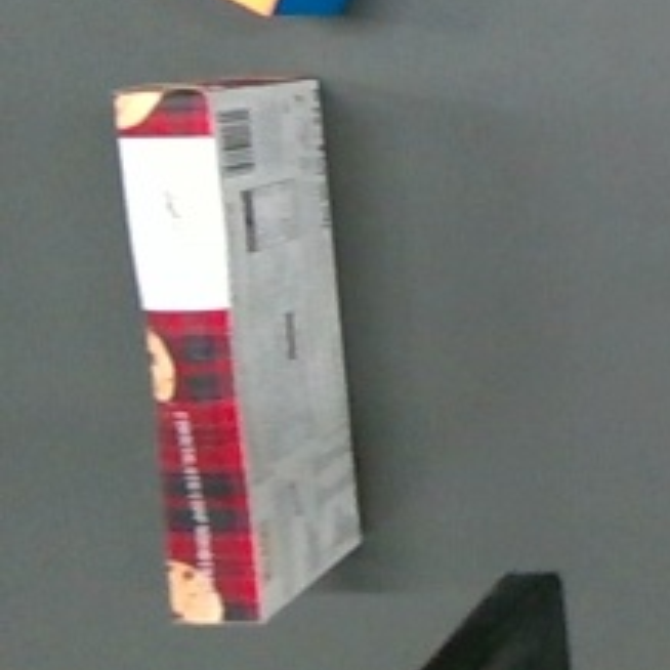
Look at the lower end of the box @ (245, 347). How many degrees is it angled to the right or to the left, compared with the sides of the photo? 7° right
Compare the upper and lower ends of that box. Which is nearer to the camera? upper
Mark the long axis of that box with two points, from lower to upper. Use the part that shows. (277, 616) and (215, 83)
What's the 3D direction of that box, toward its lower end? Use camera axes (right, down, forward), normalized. x=0.12, y=0.97, z=0.22
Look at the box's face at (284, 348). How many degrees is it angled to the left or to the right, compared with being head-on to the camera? 58° right
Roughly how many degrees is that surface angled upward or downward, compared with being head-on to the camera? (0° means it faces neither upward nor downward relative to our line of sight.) 3° down
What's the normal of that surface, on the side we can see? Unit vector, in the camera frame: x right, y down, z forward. x=0.87, y=0.02, z=-0.50
